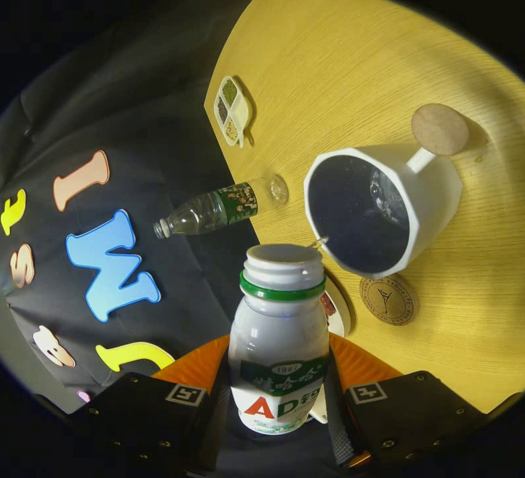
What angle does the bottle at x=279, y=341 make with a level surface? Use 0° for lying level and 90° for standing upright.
26 degrees
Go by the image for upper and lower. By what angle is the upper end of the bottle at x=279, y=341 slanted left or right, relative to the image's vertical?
Right by 4 degrees
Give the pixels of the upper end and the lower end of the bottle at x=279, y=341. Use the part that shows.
x=284, y=244 and x=273, y=434
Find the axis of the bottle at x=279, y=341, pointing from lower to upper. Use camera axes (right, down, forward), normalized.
[0.05, -1.00, 0.02]
